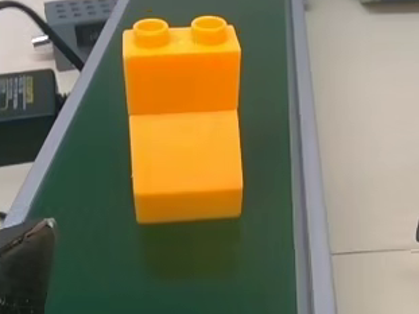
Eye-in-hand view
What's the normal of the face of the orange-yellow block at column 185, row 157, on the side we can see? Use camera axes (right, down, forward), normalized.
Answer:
[0.03, -0.10, -0.99]
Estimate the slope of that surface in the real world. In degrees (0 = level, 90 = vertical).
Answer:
45°
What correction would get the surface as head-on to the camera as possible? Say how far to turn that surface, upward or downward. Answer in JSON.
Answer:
{"turn": "down", "degrees": 6}
